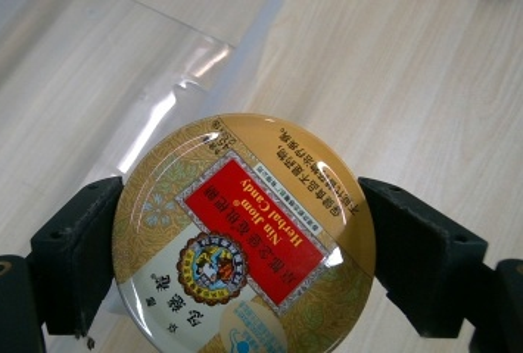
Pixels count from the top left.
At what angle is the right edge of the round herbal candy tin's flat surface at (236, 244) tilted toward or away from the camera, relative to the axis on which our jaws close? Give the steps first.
Normal (right, down, forward): x=0.17, y=-0.14, z=-0.98
Line between the fingertips: x=0.99, y=0.01, z=0.16
Result: Away by 1°.
